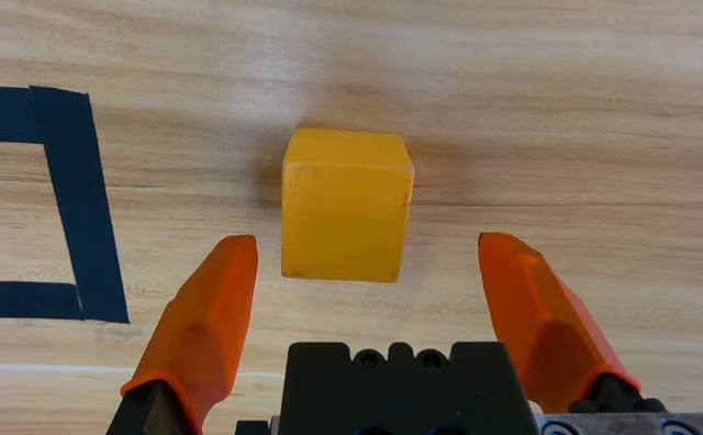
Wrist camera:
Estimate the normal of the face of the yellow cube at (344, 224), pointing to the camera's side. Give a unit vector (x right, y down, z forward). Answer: x=0.01, y=0.45, z=-0.89
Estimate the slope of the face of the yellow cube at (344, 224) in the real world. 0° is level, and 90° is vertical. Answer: 2°
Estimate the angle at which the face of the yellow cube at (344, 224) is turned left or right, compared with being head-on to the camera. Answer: 0°
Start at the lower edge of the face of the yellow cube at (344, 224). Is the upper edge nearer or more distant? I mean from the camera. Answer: Nearer
